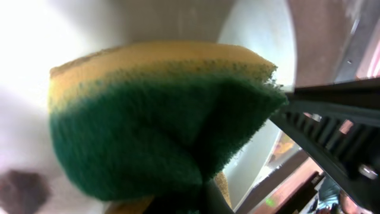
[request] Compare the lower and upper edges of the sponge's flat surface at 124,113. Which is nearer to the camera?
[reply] the upper edge
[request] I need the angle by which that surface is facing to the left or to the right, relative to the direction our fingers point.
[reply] to the right by 5 deg
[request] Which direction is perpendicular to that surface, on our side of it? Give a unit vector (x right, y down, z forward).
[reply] [0.09, 0.29, -0.95]
